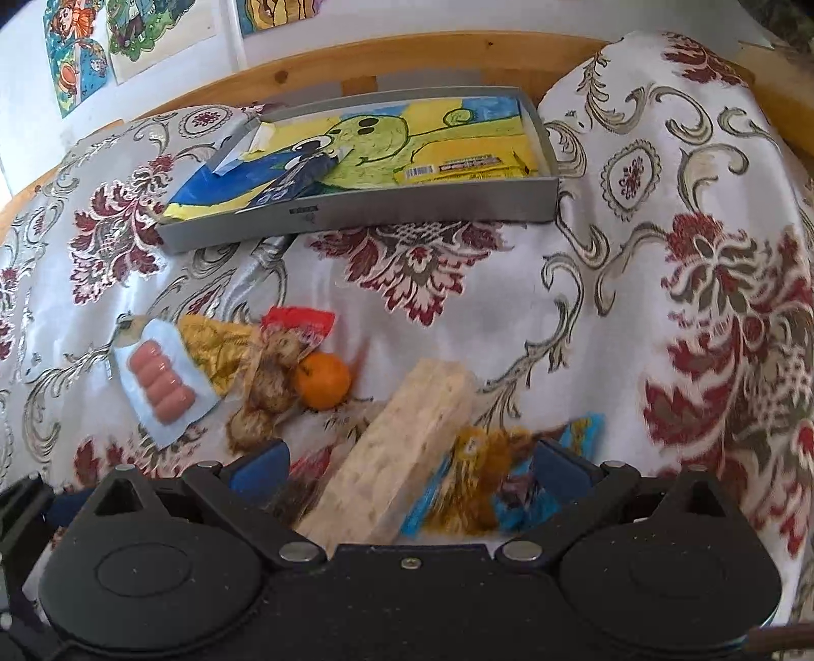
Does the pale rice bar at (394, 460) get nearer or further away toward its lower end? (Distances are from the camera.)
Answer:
Nearer.
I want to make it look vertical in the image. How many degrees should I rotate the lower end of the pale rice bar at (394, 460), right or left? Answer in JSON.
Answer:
{"turn": "right", "degrees": 35}
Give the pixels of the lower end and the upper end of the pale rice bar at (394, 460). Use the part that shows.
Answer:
(325, 553) and (460, 363)
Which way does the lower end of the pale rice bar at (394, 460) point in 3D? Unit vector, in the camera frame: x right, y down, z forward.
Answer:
x=-0.54, y=0.65, z=-0.54
